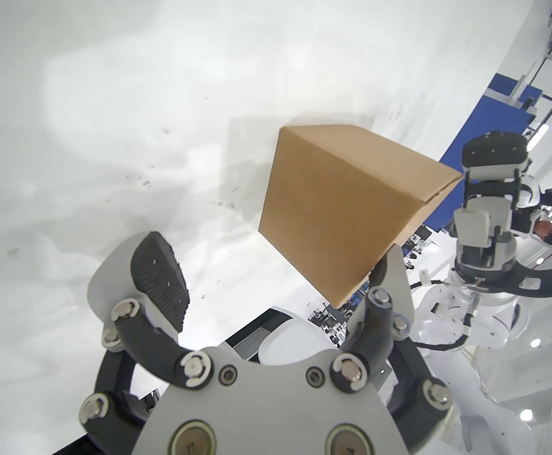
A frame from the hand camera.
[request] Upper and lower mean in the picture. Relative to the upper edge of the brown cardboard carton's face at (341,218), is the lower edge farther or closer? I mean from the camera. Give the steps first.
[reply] Normal (right, down, forward): (-0.70, 0.34, -0.63)
Result: Farther.
